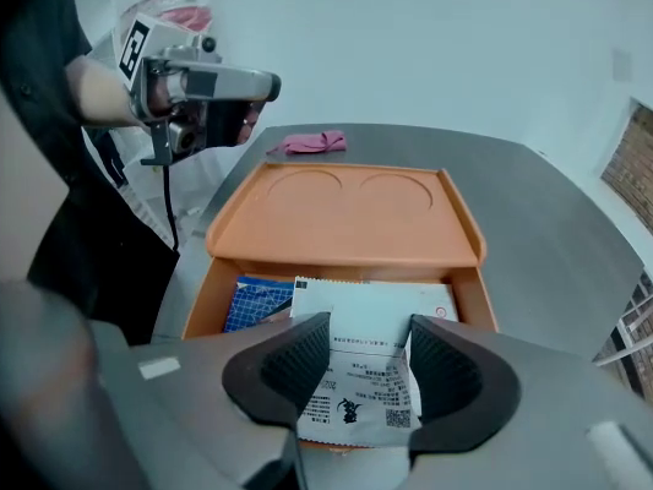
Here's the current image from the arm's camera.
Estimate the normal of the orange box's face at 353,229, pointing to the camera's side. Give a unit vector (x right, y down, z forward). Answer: [-0.13, -0.58, -0.80]
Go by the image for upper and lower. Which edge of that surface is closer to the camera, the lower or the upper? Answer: the lower edge
